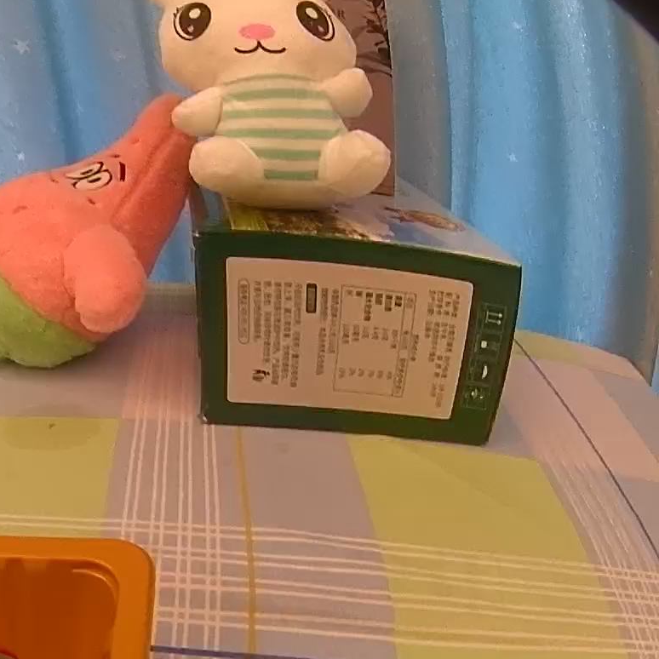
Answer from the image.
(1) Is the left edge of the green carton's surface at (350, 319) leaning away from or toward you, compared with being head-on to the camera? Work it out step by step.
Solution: Normal (right, down, forward): [0.18, 0.37, -0.91]
Result: toward
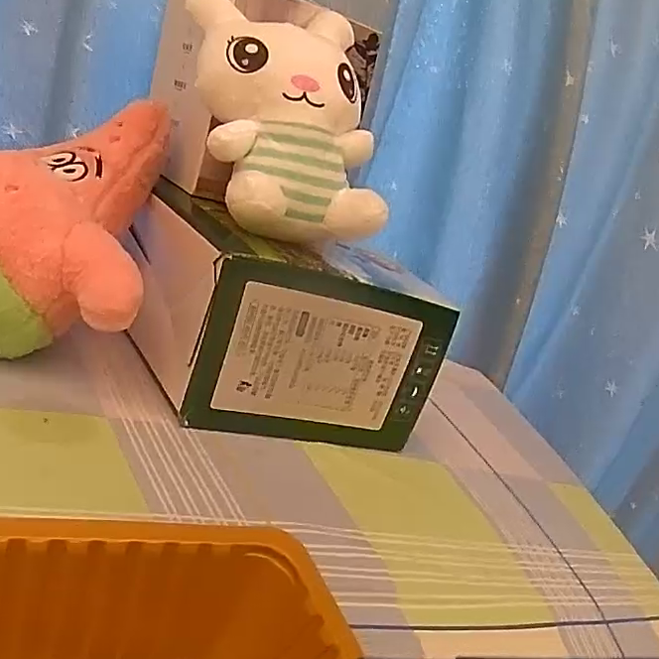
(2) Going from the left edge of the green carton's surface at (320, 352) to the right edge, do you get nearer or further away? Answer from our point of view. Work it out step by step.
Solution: Normal (right, down, forward): [0.48, 0.41, -0.78]
Result: further away
